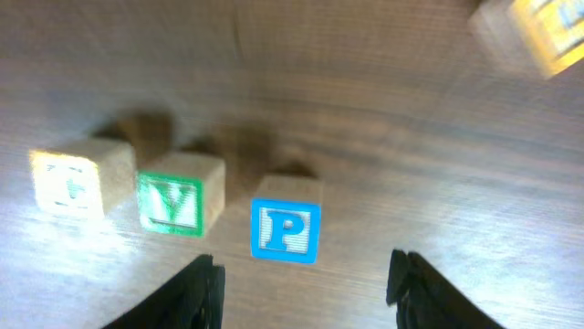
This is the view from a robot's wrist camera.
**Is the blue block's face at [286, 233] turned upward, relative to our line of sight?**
No.

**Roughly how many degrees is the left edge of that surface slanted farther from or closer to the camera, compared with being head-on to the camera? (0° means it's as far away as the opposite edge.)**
7° farther from the camera.

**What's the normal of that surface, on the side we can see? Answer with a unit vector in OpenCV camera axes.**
[-0.09, 0.31, -0.94]

